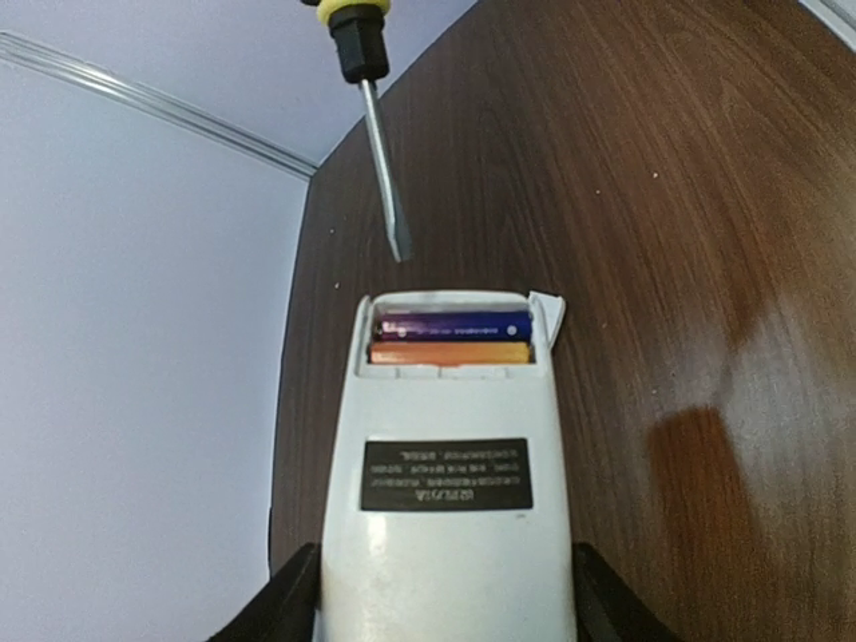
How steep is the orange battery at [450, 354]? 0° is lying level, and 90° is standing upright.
46 degrees
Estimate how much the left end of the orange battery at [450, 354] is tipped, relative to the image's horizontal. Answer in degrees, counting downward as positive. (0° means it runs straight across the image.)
0
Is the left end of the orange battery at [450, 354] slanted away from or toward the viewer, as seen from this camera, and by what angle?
Away from the viewer by 1 degree
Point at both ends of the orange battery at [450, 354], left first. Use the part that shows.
[371, 353] and [529, 353]
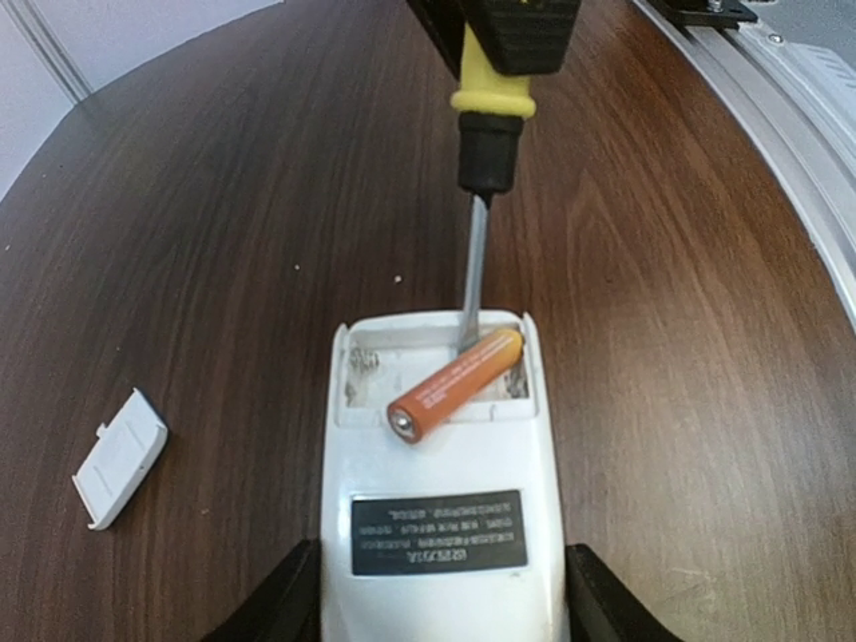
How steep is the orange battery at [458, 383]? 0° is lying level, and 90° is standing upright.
22 degrees
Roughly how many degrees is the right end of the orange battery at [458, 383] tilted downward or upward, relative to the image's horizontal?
Upward by 38 degrees
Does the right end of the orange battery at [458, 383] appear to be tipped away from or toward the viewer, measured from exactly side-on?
Away from the viewer
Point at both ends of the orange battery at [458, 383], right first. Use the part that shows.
[520, 334] and [394, 431]
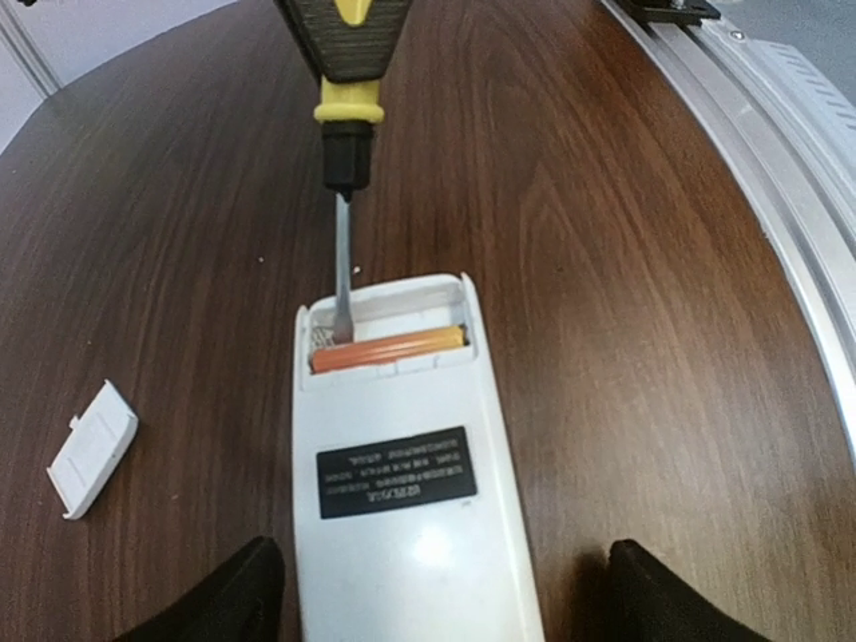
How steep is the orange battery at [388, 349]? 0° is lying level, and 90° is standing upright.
1 degree
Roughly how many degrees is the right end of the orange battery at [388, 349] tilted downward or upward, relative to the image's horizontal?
Upward by 11 degrees
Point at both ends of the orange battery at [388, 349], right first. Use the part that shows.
[464, 335] and [311, 363]
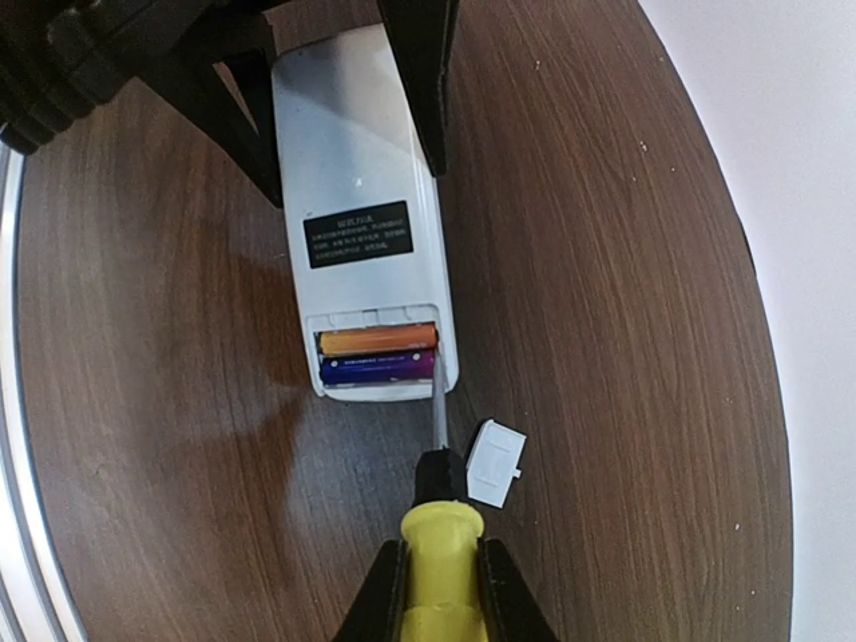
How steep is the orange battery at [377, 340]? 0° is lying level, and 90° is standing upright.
35 degrees
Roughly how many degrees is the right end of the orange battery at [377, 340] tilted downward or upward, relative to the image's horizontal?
Upward by 5 degrees
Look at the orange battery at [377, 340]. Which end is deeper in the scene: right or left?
The left end
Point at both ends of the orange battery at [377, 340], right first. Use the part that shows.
[436, 335] and [318, 345]
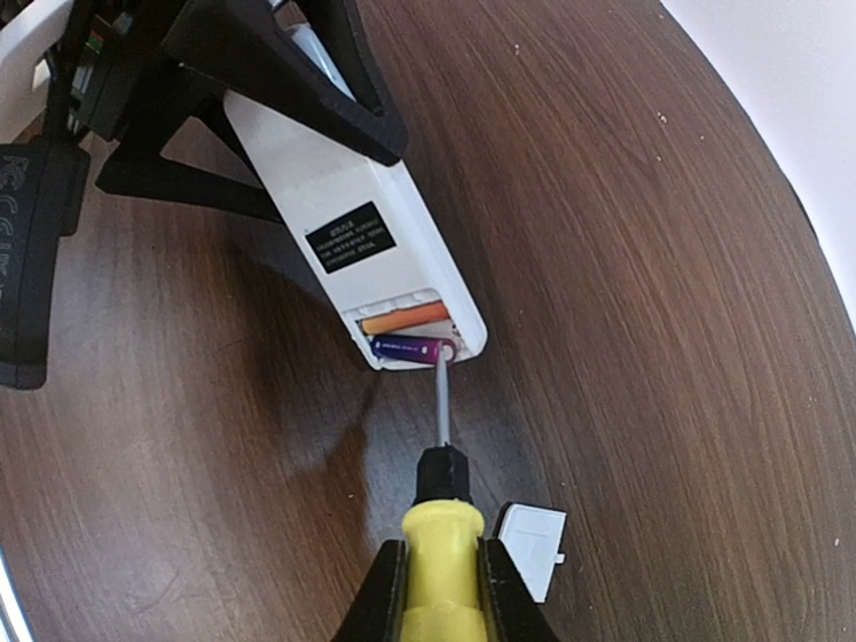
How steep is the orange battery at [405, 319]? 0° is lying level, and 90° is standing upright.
51 degrees
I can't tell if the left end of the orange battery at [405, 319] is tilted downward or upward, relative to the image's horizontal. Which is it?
Downward
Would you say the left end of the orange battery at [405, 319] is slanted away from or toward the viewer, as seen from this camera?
Away from the viewer
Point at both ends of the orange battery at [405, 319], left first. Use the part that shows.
[362, 328] and [447, 309]
